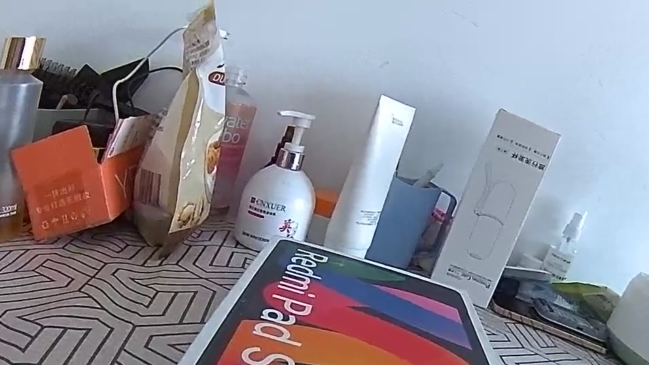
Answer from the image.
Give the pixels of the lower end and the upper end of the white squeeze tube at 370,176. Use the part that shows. 343,253 and 400,100
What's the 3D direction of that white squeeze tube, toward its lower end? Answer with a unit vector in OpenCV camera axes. x=-0.29, y=0.95, z=0.11
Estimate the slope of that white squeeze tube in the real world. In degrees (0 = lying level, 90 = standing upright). 87 deg
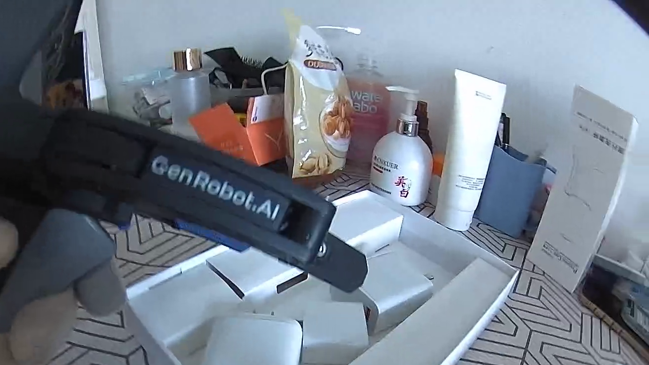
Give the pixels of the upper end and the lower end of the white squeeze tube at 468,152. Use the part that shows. 479,76 and 451,228
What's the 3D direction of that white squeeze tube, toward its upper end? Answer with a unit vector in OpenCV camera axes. x=0.08, y=-0.95, z=-0.31
